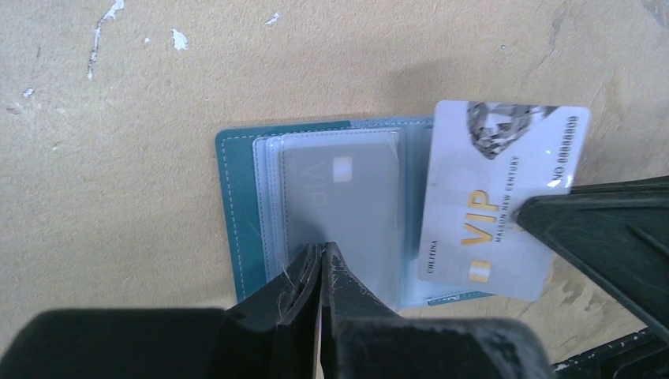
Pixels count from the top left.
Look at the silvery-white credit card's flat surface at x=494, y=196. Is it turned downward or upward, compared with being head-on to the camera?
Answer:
down
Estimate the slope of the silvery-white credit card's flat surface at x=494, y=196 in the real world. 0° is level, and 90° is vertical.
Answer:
33°
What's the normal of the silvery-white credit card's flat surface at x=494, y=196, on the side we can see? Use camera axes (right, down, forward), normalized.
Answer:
x=-0.25, y=0.27, z=-0.93
